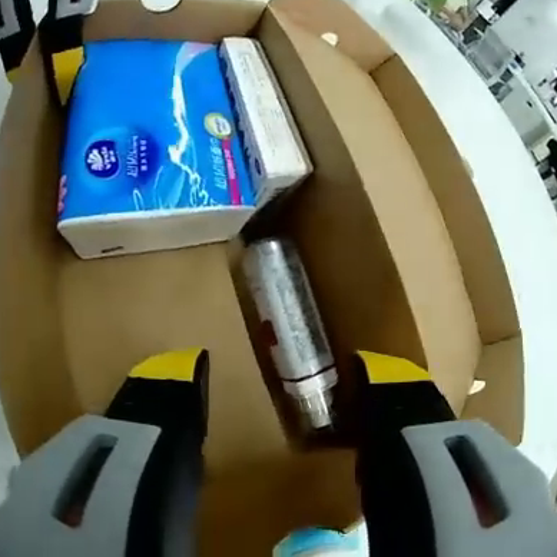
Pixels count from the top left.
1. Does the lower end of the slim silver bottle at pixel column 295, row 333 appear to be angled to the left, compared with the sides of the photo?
no
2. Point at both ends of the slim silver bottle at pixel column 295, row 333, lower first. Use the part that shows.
column 323, row 427 and column 268, row 238
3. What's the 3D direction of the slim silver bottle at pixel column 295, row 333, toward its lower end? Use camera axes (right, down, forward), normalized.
x=0.27, y=0.96, z=-0.09
